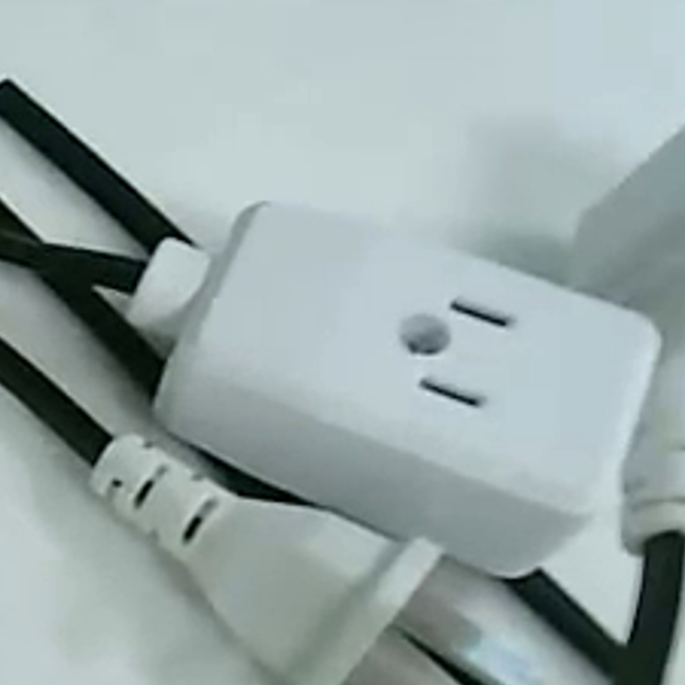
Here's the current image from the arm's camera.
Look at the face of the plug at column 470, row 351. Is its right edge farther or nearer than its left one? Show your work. Normal (right, down, forward): x=0.27, y=-0.55, z=-0.79
Result: farther
